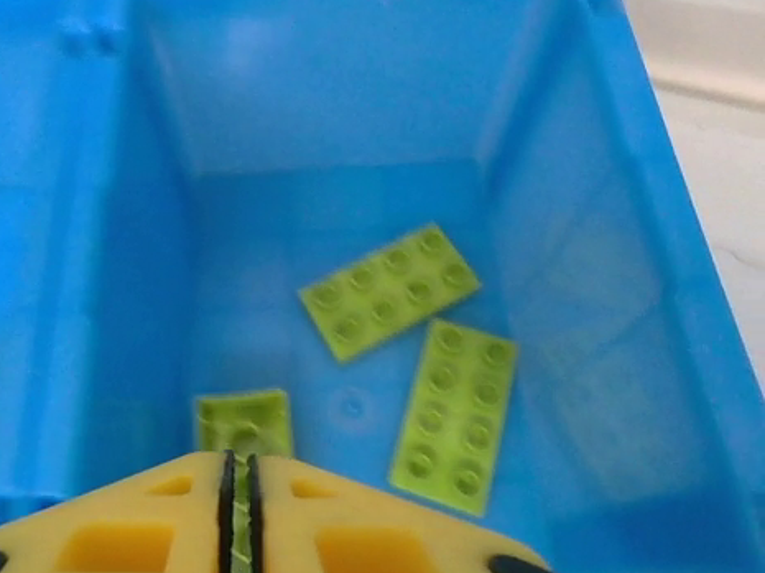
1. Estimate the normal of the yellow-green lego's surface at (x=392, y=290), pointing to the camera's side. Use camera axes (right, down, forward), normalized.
[0.07, -0.36, -0.93]
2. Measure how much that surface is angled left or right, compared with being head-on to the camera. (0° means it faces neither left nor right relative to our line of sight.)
5° right
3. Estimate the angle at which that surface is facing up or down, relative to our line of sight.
21° up
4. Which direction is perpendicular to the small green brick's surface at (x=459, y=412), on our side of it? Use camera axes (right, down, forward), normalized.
[0.06, -0.38, -0.92]
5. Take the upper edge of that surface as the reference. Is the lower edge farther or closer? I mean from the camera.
closer
